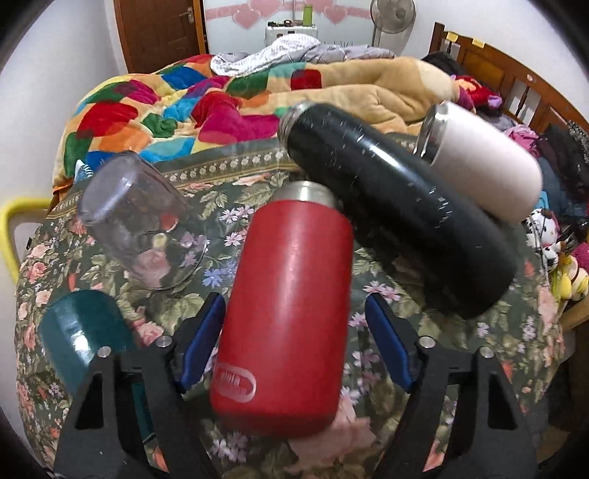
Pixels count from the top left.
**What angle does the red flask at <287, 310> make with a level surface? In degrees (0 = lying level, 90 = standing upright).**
2°

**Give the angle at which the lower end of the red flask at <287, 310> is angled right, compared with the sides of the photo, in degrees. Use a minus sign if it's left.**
-10

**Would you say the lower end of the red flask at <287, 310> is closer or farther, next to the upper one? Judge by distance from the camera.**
closer

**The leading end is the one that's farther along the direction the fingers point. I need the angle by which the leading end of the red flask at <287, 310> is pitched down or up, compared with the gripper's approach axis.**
up by 44°

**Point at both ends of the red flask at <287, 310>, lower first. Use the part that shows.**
<265, 436> and <309, 181>

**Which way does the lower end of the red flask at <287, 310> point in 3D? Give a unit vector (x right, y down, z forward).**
(-0.15, 0.86, -0.49)

